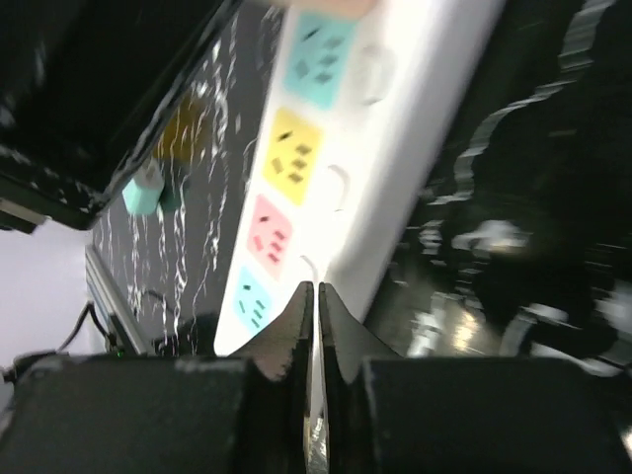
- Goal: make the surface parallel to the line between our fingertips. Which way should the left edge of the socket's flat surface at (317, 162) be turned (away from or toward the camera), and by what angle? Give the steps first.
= Normal (right, down, forward): x=-0.76, y=0.09, z=-0.64
Line between the fingertips: x=1.00, y=-0.01, z=-0.01
Result: Turn it toward the camera by 49 deg
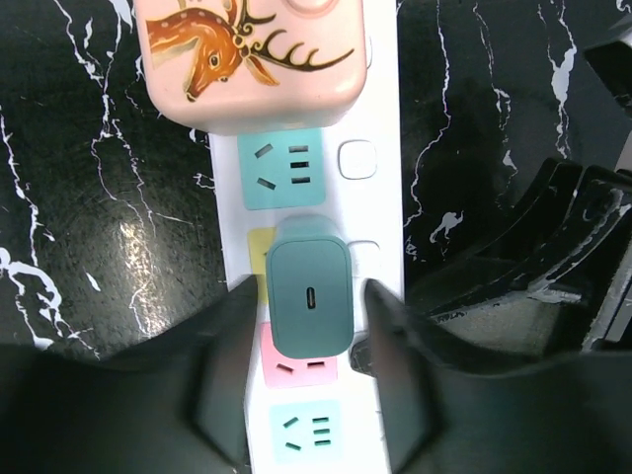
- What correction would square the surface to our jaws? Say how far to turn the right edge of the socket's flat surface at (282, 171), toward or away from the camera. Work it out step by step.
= Normal (right, down, forward): x=0.06, y=0.20, z=-0.98
Line between the fingertips: x=1.00, y=0.01, z=0.00
Result: Turn it toward the camera by 3 deg
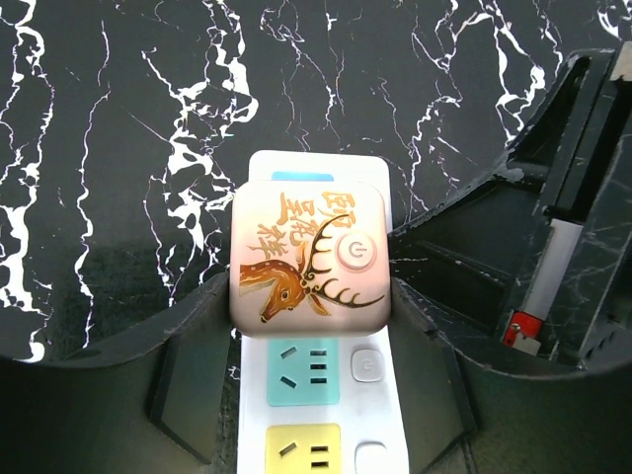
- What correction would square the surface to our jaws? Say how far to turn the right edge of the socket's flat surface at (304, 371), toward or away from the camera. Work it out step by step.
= Normal (right, down, forward): x=0.14, y=-0.21, z=-0.97
Line between the fingertips: x=1.00, y=0.01, z=0.00
Result: Turn it toward the camera by 8 deg
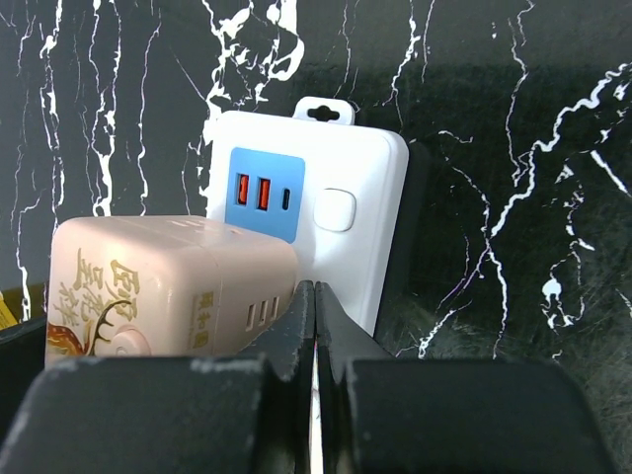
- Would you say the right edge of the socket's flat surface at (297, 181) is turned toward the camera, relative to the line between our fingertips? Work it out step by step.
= Normal (right, down, forward): x=-0.43, y=0.15, z=-0.89
Line between the fingertips: x=1.00, y=-0.01, z=-0.01
Result: Yes
